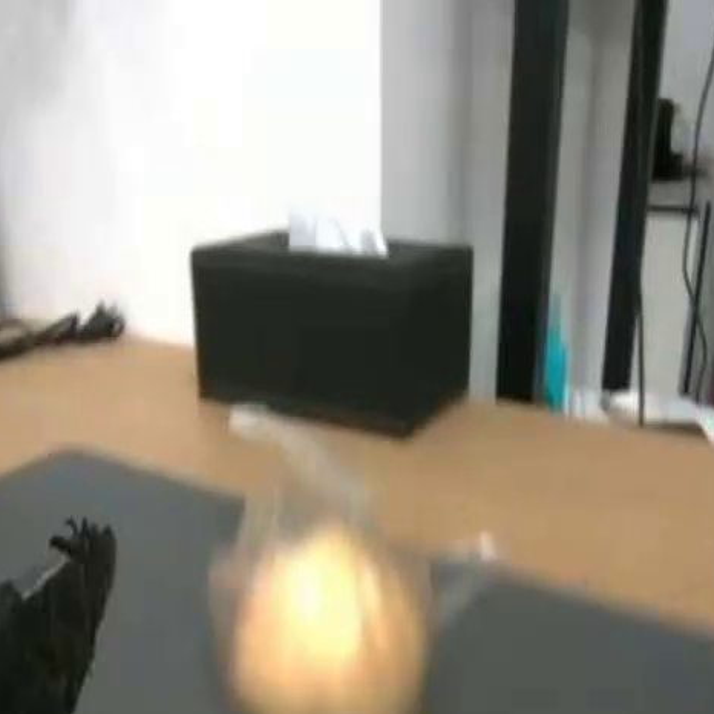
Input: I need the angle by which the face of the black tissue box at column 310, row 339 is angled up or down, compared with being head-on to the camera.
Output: 12 degrees down
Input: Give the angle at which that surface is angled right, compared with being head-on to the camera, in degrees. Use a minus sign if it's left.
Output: -33
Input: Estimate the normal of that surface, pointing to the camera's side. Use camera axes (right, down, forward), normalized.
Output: [-0.49, 0.18, -0.85]
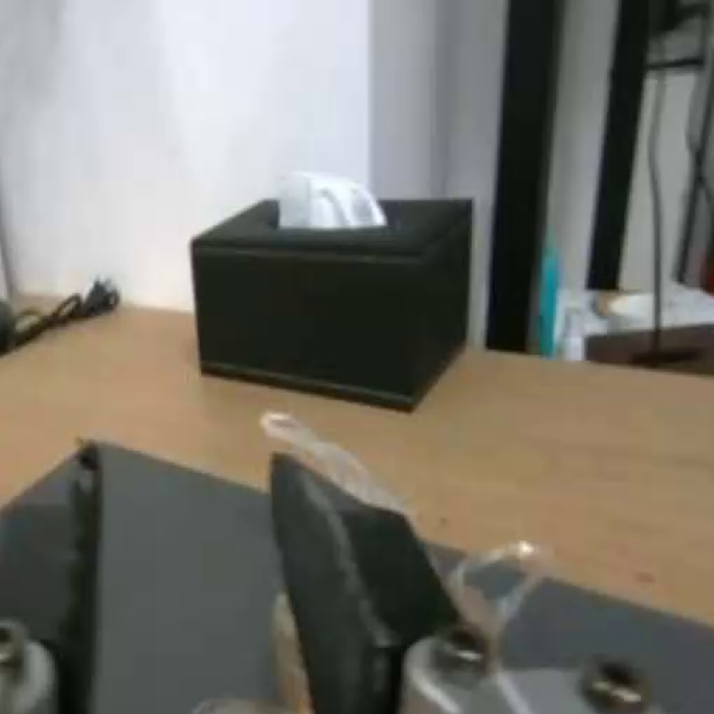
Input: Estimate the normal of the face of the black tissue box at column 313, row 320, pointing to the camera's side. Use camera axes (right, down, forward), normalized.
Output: [-0.41, 0.31, -0.86]
